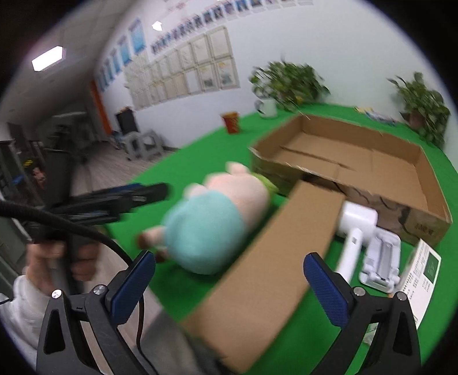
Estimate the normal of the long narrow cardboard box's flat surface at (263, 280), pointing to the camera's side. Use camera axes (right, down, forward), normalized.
x=-0.19, y=-0.78, z=-0.60
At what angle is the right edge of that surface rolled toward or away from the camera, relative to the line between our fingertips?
Toward by 11°
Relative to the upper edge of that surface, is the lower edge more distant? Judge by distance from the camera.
No
